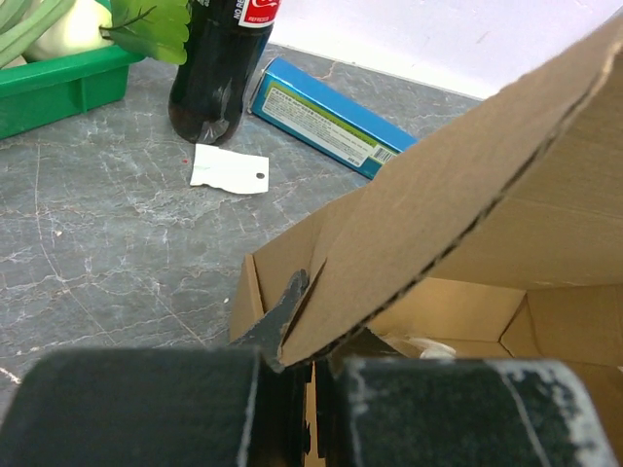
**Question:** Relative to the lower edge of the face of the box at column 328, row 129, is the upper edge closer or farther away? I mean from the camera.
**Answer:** closer

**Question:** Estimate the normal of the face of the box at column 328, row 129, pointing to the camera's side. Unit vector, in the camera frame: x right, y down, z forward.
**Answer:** (-0.22, 0.68, -0.70)

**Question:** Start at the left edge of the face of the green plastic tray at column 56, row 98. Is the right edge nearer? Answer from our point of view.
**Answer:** nope

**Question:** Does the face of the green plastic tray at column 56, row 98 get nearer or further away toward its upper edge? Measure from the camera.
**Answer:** nearer

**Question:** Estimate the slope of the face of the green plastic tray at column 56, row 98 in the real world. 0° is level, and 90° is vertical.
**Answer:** 80 degrees

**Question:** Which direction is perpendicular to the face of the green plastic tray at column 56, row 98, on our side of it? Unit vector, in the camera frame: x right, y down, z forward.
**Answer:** (0.65, 0.76, 0.06)

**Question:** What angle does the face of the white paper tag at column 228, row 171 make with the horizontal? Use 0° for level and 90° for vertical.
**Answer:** 5 degrees

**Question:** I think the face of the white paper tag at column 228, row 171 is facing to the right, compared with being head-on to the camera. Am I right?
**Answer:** yep

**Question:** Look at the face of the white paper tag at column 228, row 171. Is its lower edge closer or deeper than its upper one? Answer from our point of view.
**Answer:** closer

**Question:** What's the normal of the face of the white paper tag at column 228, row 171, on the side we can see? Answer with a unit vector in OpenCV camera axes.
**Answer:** (0.31, -0.54, -0.79)

